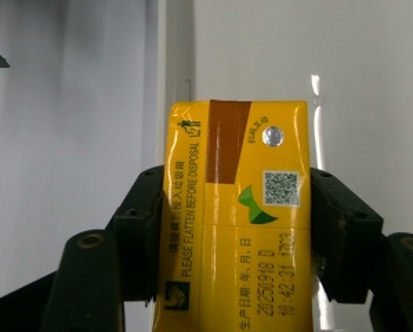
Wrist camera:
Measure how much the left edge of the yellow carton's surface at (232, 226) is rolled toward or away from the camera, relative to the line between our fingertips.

away by 5 deg

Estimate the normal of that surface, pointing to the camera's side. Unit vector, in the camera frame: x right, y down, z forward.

(-0.07, -0.24, -0.97)

